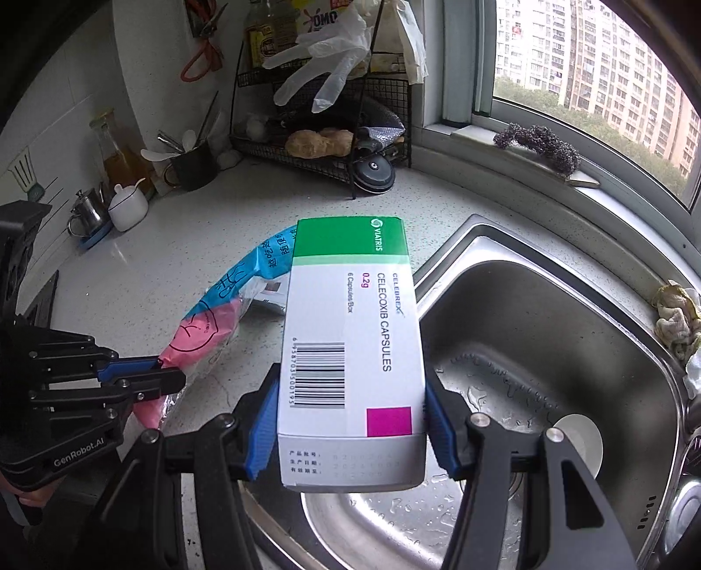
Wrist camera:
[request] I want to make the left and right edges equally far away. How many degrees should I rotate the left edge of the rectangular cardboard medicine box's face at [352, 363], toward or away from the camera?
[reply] turn it 1° toward the camera
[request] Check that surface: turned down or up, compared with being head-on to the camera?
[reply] up
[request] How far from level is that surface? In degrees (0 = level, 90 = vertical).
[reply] 11°
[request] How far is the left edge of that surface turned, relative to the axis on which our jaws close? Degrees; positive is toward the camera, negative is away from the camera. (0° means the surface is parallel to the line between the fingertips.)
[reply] -2
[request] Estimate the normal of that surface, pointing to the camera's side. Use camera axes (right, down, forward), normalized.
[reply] x=-0.03, y=-0.49, z=-0.87
